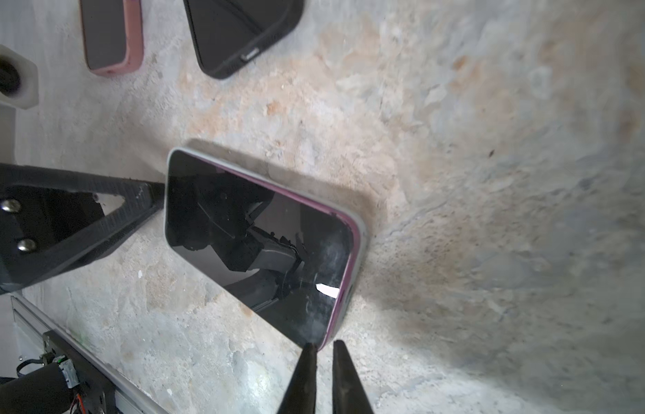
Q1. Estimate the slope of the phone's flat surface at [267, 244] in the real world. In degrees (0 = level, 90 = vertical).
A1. 2°.

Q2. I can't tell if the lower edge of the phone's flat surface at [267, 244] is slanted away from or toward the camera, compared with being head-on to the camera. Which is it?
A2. Away from the camera.

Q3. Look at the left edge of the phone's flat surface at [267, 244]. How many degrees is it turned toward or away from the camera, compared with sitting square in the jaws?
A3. Away from the camera by 30°.

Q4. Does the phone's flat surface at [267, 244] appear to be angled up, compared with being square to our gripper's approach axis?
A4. Yes.

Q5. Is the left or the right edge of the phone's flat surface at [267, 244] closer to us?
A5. The right edge.

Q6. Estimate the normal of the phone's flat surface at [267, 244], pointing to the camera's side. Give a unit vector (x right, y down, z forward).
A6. x=-0.47, y=0.08, z=-0.88

